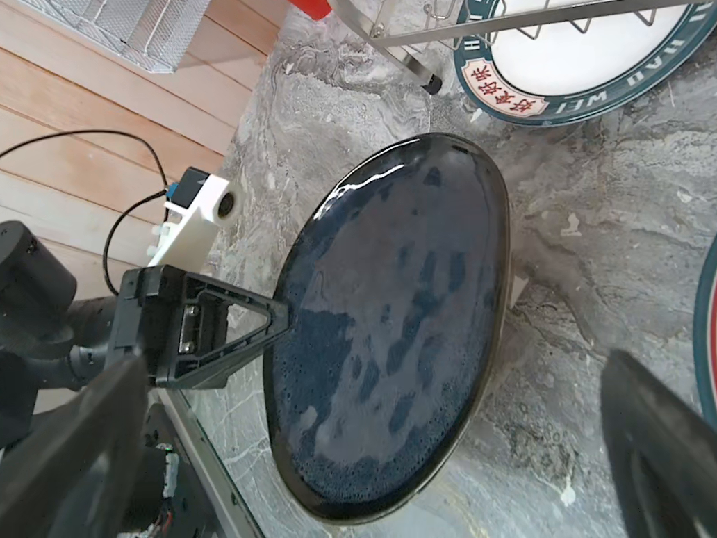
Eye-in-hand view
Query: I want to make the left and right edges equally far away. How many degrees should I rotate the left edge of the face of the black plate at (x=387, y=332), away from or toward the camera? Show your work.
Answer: Normal (right, down, forward): (-0.73, -0.23, -0.64)
Result: turn it 45° toward the camera
